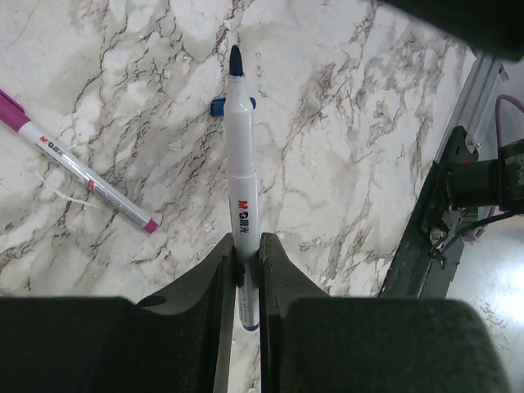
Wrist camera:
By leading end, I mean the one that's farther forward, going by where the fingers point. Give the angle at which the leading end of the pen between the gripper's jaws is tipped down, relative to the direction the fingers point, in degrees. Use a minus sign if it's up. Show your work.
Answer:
Ends: upper (234, 45); lower (251, 330)
Axis, lower to upper (right, down, forward): x=-0.02, y=-0.82, z=-0.57
Fingers: x=0.00, y=-0.76, z=0.65
Result: -75
